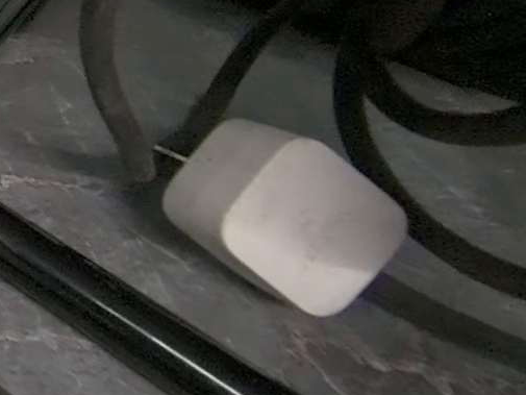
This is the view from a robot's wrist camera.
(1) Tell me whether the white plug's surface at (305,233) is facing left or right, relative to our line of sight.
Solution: Right
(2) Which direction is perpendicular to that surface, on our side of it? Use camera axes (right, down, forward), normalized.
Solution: (0.61, 0.32, -0.72)
